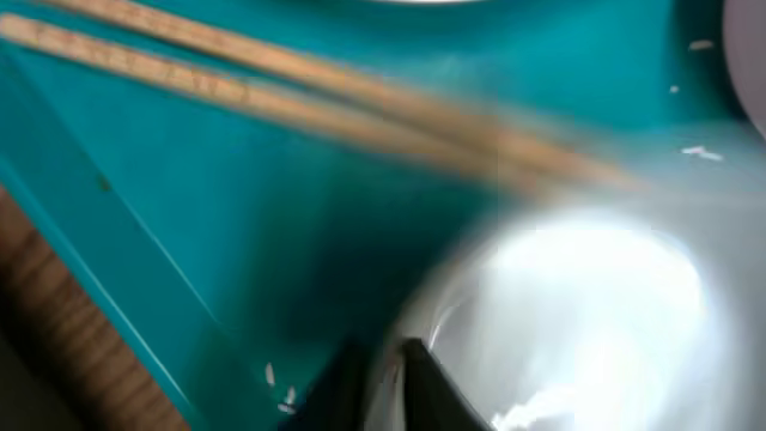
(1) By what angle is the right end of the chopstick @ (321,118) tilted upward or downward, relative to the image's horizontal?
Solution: down by 17°
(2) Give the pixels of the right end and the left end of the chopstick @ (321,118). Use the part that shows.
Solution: (557,190) and (0,22)
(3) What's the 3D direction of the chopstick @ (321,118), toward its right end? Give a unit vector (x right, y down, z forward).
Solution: x=0.96, y=0.29, z=0.00
